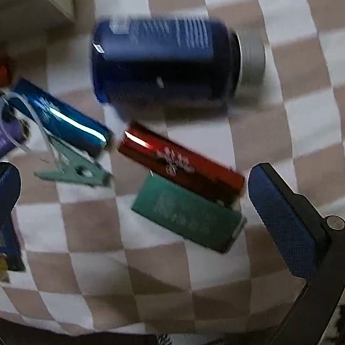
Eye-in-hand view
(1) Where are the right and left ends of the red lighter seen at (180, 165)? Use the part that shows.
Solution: (240, 194) and (122, 135)
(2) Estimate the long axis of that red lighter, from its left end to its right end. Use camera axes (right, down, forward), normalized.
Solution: [0.89, 0.46, 0.01]
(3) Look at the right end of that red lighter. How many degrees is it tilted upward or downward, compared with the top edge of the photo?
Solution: Downward by 27°
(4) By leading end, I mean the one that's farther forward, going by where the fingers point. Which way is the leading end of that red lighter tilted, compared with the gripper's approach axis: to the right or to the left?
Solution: To the left
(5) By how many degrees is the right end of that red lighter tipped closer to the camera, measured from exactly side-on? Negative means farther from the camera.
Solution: -2
